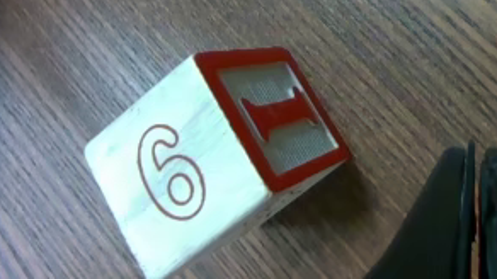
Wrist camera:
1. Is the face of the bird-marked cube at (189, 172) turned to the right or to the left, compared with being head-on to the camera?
to the left
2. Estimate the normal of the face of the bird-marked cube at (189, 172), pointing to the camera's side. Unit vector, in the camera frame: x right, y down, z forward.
x=-0.58, y=0.18, z=-0.80
